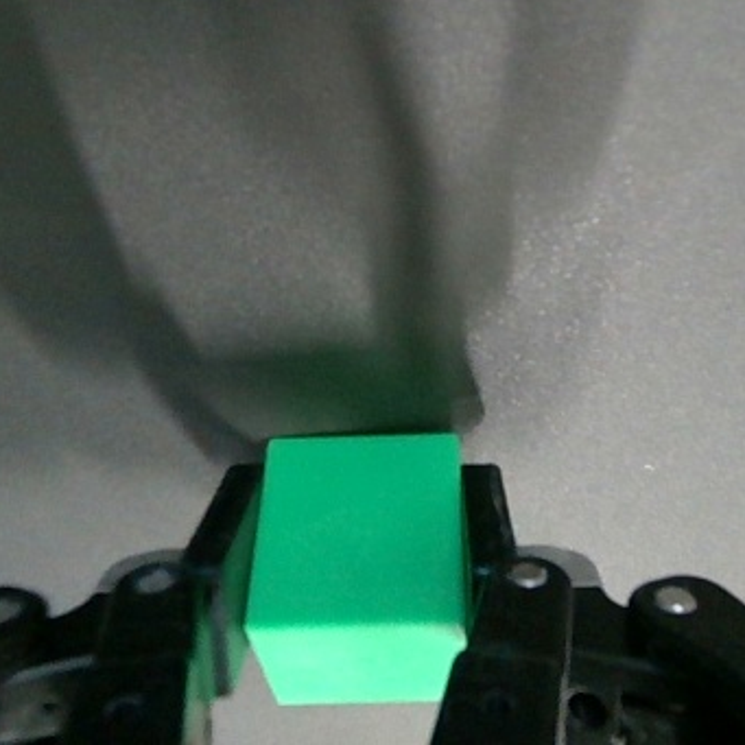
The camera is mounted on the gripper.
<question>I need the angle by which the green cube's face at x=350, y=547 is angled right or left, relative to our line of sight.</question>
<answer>left by 5 deg</answer>
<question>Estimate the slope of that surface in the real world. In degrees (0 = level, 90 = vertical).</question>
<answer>90 deg</answer>
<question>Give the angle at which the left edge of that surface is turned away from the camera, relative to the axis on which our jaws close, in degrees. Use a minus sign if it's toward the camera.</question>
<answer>0</answer>
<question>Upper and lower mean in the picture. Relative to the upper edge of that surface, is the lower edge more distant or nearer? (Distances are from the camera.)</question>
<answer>nearer</answer>
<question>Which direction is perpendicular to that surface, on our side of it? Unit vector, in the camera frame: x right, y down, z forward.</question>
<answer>x=-0.05, y=-0.60, z=-0.79</answer>
